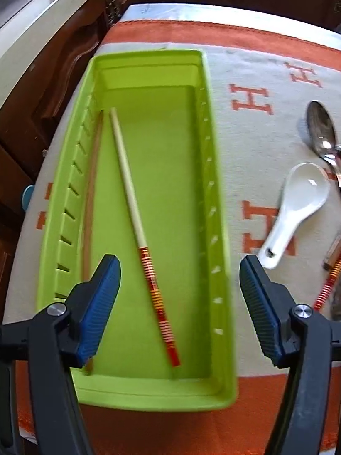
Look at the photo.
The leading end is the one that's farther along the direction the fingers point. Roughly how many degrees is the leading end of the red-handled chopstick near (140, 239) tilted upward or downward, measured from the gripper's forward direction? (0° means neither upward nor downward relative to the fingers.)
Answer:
49° up
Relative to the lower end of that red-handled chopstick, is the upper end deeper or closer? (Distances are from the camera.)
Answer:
Deeper
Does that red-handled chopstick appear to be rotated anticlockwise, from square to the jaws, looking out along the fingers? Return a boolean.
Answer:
True
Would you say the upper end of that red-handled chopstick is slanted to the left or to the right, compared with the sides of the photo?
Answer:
Left
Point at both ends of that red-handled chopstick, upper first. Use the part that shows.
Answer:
(113, 108) and (176, 367)
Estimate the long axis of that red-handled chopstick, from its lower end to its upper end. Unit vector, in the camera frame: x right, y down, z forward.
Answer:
(-0.26, -0.92, 0.30)
